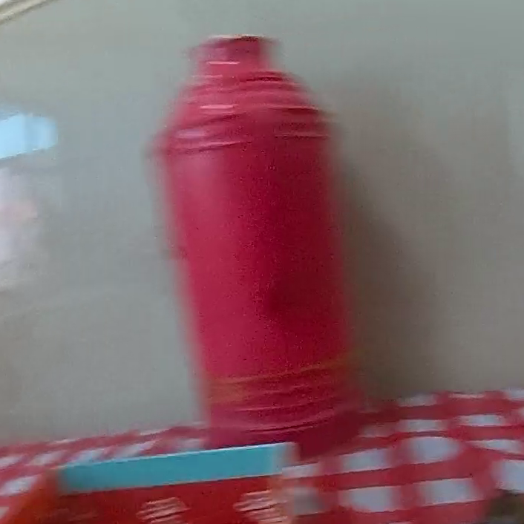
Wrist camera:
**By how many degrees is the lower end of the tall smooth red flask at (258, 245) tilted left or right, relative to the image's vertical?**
9° right

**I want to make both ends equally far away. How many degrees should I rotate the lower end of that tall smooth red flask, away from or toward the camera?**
Turn it 1° toward the camera

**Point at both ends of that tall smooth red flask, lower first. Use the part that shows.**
(293, 458) and (226, 36)

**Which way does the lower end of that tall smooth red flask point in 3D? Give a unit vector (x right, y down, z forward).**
(0.16, 0.99, 0.05)

